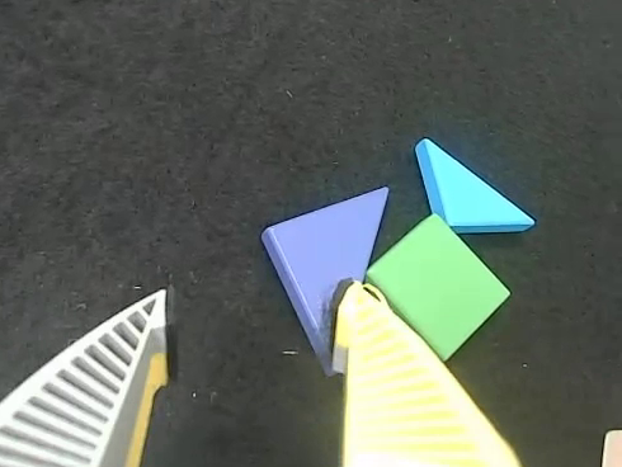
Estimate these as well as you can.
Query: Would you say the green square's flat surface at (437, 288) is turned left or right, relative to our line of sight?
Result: Right.
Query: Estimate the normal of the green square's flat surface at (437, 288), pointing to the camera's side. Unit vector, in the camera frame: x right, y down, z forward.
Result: (0.34, -0.34, -0.88)
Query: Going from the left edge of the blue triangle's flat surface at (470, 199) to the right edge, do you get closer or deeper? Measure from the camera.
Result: Deeper.
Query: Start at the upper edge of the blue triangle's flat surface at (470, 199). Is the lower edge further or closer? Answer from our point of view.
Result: Closer.
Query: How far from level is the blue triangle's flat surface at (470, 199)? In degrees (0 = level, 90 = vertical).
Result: 1°.
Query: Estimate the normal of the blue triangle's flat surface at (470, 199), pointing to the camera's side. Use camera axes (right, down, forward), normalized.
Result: (0.32, -0.34, -0.88)
